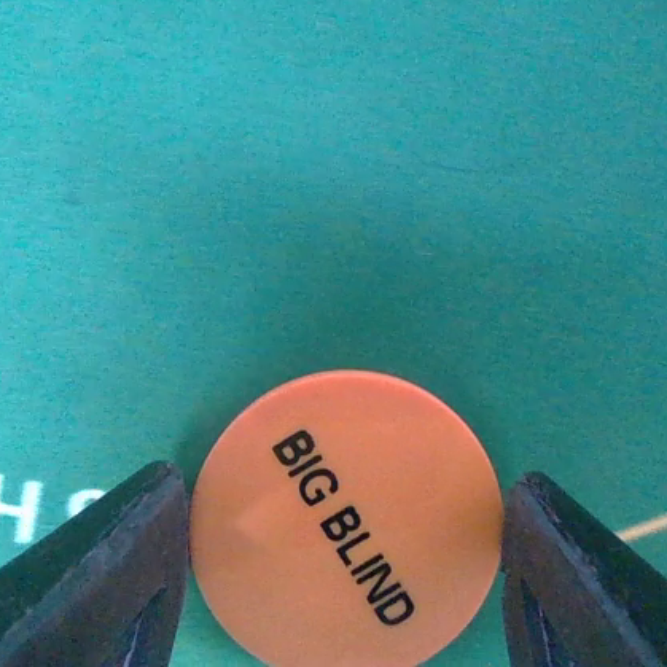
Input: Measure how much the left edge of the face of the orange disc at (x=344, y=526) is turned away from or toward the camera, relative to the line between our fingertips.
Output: Toward by 3 deg.
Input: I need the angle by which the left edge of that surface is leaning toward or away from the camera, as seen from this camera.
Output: Toward by 2 deg.
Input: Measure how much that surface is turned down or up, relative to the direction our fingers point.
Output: Up by 28 deg.
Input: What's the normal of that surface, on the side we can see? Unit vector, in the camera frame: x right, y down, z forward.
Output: x=0.01, y=0.04, z=-1.00
